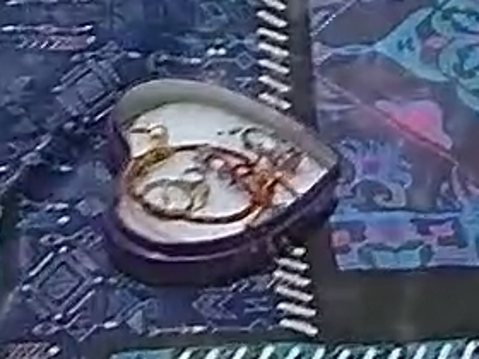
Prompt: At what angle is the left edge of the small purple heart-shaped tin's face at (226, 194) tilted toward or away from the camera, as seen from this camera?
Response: Toward the camera by 1 degree.

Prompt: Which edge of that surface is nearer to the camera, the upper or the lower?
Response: The lower edge.

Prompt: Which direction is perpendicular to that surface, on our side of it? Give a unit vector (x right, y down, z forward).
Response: [0.02, -0.63, -0.77]

